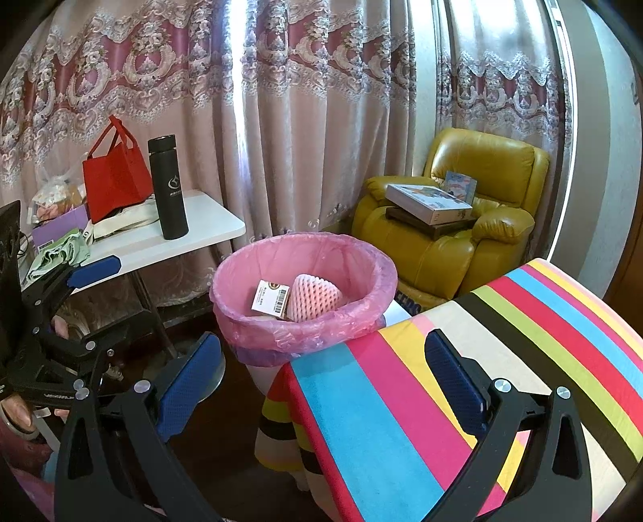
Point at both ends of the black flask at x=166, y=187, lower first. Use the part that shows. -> x=178, y=238 and x=160, y=136
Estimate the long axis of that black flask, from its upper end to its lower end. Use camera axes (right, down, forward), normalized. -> (0.01, 0.86, 0.50)
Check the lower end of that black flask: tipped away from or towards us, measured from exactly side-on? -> Away from us.
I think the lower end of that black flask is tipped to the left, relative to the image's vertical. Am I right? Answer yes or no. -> No.
